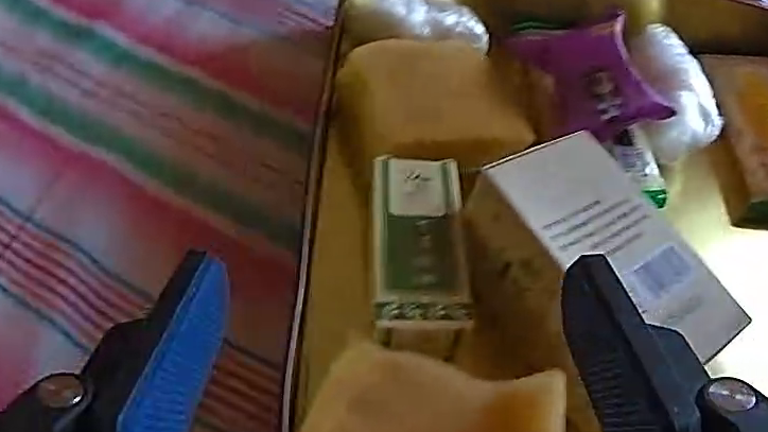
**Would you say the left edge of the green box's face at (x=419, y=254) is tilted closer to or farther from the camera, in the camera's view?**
Closer to the camera.

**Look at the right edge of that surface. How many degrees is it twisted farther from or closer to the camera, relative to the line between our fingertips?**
7° farther from the camera.

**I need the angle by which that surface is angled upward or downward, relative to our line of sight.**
33° upward.

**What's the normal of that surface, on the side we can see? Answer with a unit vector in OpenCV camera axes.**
x=0.13, y=-0.58, z=-0.80

